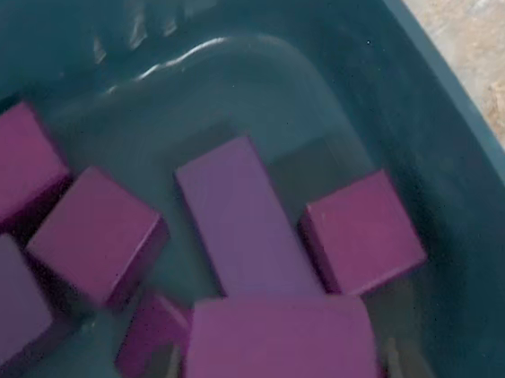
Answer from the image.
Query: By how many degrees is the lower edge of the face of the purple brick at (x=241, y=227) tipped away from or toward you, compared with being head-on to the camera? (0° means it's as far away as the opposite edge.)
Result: 8 deg toward me.
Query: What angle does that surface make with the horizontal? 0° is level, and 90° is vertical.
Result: 2 deg.
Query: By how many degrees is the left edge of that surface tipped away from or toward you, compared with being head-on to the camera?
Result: 0 deg.
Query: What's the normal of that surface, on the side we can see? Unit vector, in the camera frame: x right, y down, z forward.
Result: [0.02, -0.19, -0.98]
